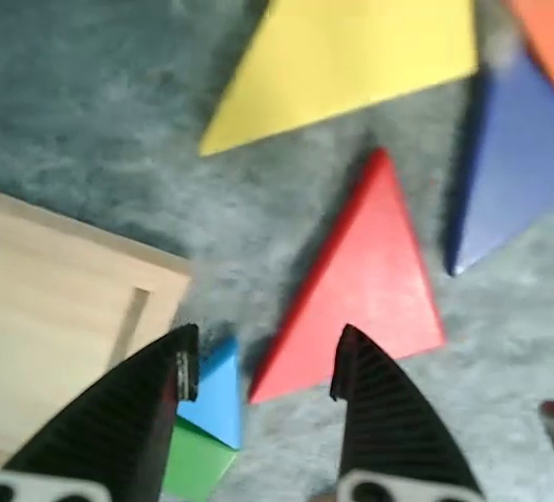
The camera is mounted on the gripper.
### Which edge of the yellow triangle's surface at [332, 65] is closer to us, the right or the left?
left

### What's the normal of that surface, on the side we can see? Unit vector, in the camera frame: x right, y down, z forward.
(0.08, 0.47, -0.88)

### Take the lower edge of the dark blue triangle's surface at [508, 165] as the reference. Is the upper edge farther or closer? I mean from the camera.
closer

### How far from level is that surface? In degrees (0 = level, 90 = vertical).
3°

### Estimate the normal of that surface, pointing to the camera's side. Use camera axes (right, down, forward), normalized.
(0.03, 0.48, -0.88)

